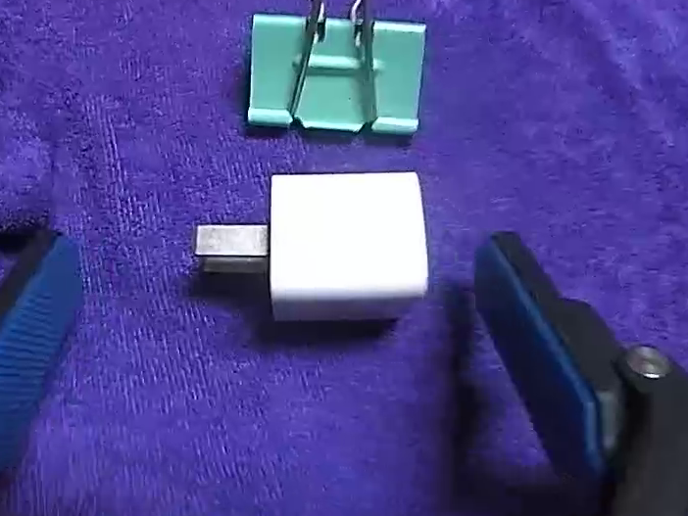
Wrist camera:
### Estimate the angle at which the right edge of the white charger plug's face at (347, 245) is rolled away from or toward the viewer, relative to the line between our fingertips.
3° toward the viewer

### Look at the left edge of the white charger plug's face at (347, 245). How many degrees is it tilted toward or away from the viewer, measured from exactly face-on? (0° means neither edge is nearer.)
5° toward the viewer

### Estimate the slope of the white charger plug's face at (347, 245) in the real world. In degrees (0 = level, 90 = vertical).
2°

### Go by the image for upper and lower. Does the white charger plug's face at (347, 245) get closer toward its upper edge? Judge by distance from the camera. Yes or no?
No

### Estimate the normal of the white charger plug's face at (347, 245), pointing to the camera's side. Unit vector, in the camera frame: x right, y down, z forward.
x=0.07, y=-0.27, z=-0.96

